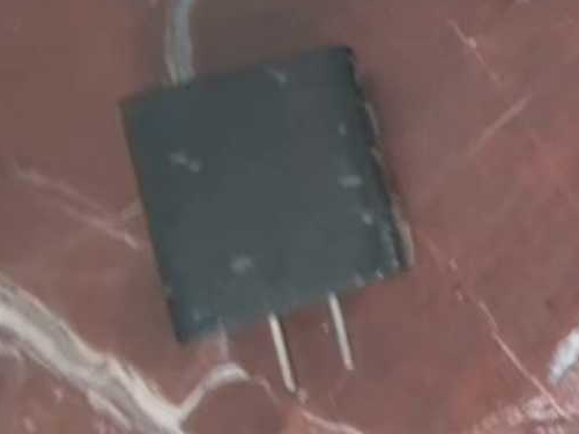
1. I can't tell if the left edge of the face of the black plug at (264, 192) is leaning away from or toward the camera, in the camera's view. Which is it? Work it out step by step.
Normal (right, down, forward): (-0.19, -0.03, -0.98)
Result: Away
